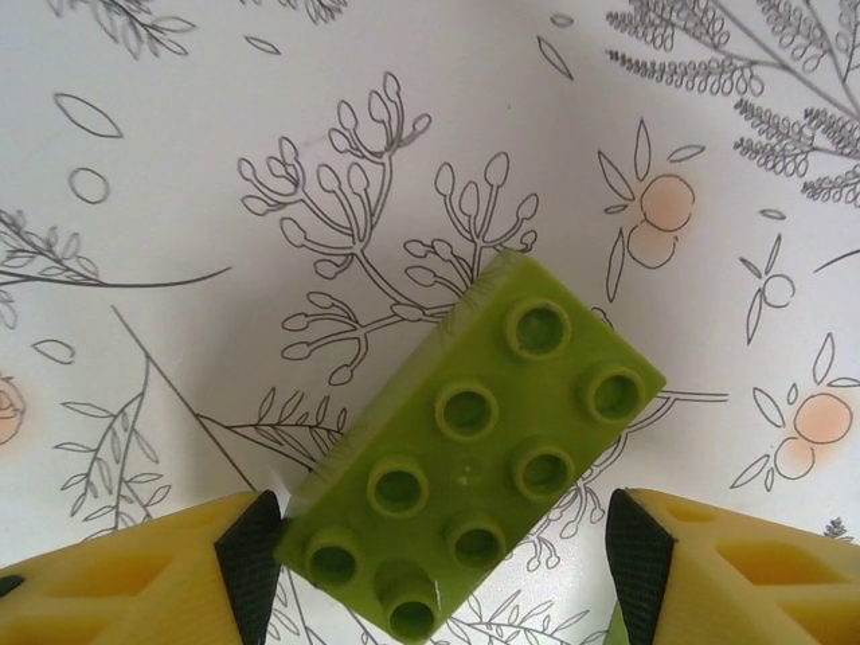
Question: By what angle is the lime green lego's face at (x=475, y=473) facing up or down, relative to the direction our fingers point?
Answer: 13 deg up

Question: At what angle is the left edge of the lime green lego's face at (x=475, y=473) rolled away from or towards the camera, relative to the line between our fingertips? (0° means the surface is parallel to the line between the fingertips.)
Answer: 3 deg towards the camera

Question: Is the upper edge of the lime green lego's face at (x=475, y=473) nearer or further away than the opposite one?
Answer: Nearer

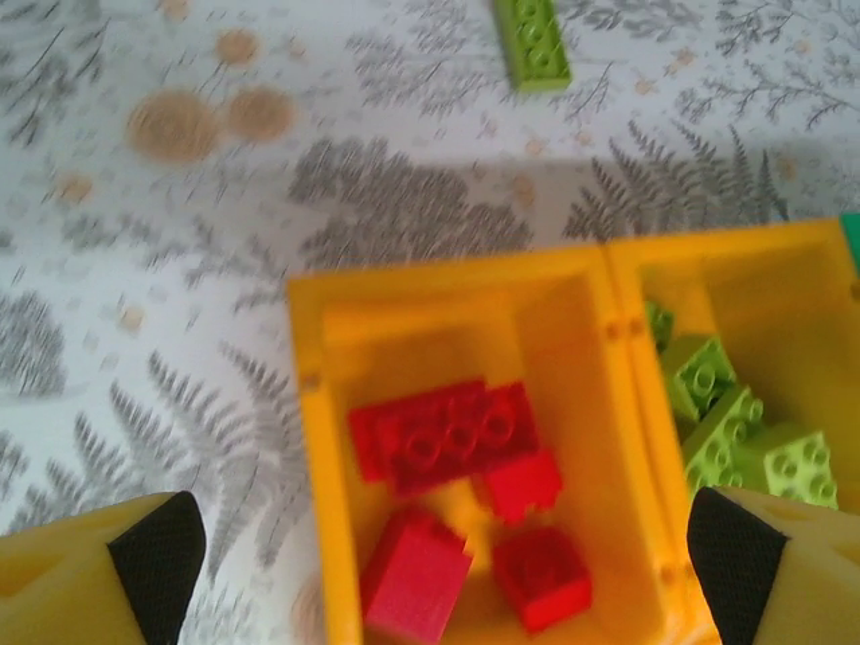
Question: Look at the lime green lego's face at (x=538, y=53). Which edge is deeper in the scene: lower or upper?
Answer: The upper edge

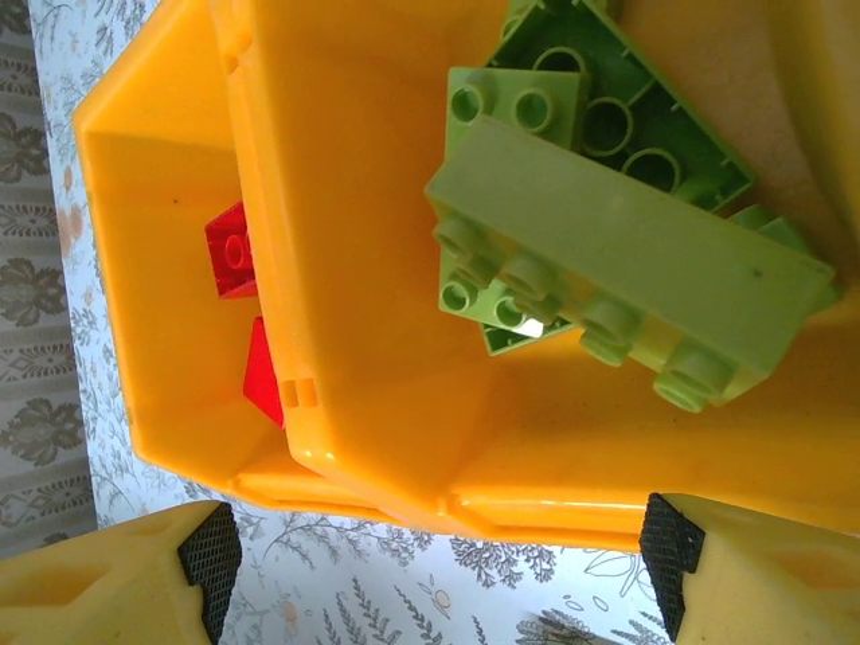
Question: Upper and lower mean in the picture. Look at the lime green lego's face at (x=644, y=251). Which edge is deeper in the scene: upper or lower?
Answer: The upper edge

